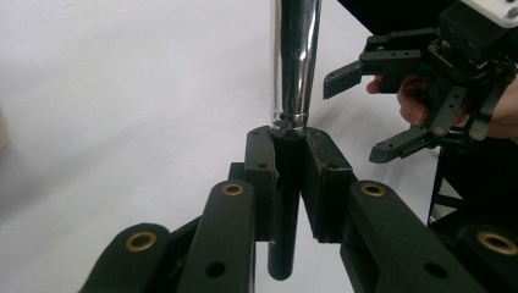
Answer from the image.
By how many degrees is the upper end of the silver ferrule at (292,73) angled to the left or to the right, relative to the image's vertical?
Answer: 4° to the right
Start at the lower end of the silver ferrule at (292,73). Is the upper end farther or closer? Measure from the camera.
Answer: closer
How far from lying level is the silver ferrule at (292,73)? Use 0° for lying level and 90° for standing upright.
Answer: 51°
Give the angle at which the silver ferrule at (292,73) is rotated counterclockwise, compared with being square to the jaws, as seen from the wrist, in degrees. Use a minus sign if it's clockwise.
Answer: -1
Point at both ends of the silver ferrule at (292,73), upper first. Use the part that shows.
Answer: (297,0) and (287,137)
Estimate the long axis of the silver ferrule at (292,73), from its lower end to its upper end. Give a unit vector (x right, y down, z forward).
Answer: [0.02, -0.87, -0.49]
